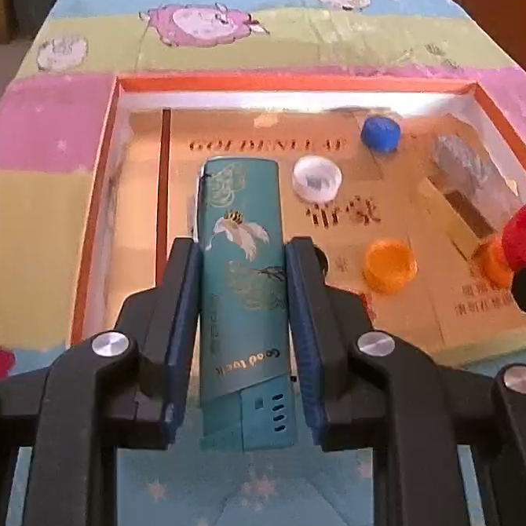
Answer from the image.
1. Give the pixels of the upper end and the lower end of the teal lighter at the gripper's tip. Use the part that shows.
(244, 157) and (244, 450)
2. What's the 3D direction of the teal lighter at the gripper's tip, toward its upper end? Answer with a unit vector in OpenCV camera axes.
(-0.02, -0.92, 0.38)
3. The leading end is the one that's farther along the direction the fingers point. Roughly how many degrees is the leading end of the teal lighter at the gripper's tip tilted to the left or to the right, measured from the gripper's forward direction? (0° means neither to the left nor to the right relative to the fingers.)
0 degrees
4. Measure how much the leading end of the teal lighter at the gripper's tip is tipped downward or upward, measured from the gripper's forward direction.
36 degrees up
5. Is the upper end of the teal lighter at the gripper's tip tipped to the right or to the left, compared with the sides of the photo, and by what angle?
0 degrees
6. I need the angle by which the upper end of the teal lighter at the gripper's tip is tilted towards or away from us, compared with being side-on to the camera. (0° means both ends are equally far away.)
20 degrees away
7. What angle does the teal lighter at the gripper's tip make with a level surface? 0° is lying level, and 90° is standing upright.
14 degrees
